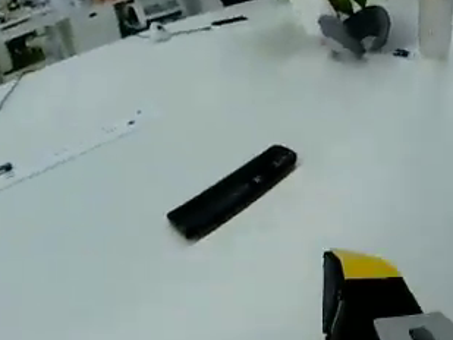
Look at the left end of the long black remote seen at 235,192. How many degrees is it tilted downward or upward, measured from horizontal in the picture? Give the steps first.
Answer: Ends: left 175,230; right 293,150
Result: Down by 34°
